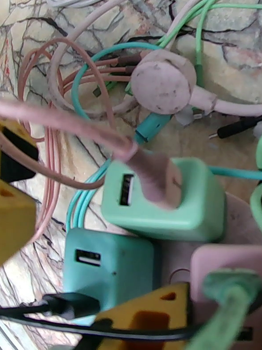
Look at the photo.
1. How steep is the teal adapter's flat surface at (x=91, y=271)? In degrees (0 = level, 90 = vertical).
7°
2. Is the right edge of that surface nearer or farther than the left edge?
nearer
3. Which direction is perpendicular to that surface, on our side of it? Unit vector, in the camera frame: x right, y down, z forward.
[-0.41, -0.30, -0.86]
